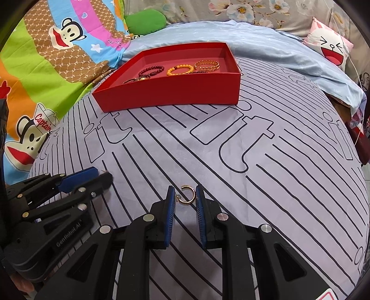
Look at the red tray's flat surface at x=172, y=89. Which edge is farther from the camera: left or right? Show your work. Normal (right, down, forward): x=-0.14, y=0.84, z=-0.53
Result: the left edge
